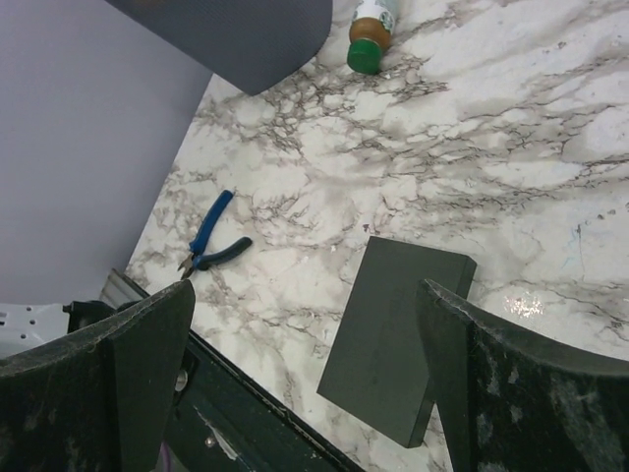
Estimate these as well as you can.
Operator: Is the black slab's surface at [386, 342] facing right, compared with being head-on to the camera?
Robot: No
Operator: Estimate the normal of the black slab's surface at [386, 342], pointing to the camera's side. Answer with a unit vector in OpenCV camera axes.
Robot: (-0.63, -0.30, -0.72)
